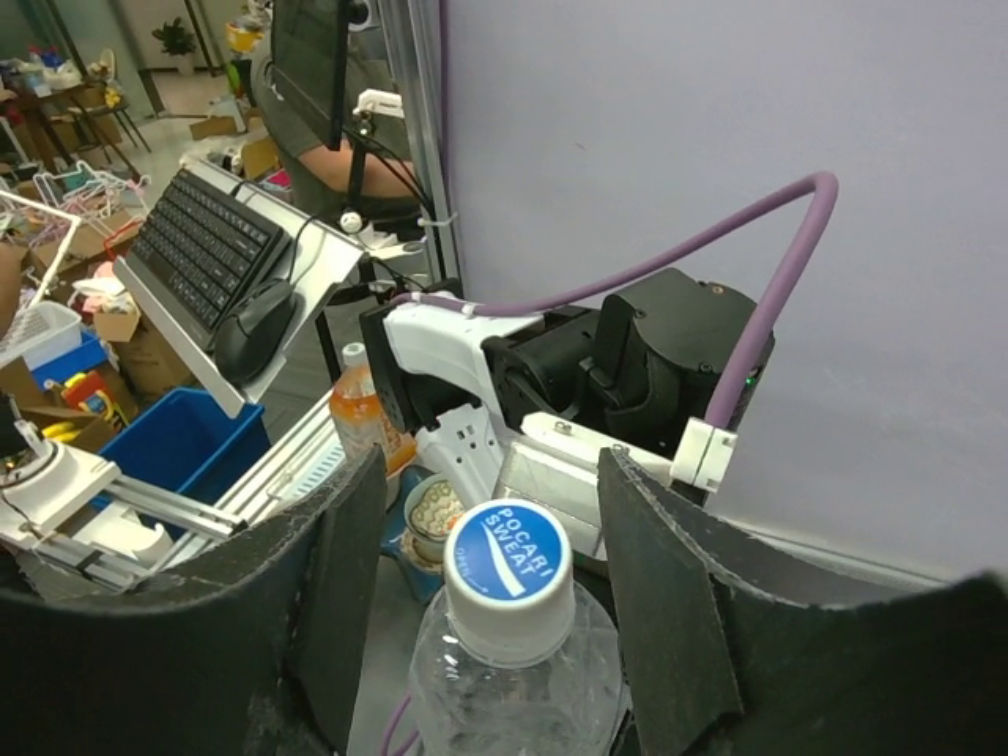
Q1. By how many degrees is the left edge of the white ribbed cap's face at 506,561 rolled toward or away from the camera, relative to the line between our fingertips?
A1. 2° away

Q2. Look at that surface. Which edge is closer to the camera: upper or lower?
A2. lower

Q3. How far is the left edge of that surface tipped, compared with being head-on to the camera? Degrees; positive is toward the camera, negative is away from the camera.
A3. -2

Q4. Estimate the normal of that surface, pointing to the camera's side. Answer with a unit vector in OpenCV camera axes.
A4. (-0.04, -0.70, -0.71)

